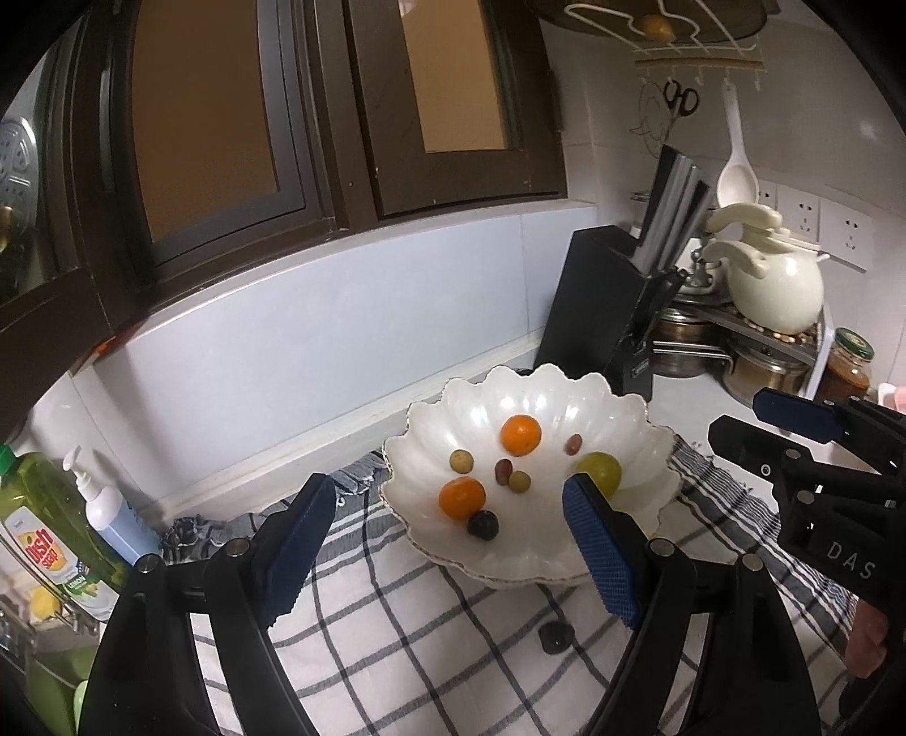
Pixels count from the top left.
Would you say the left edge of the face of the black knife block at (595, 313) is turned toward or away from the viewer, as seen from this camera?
away
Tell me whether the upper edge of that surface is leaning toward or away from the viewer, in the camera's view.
toward
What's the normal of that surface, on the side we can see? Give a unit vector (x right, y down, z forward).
x=-0.84, y=0.36, z=-0.41
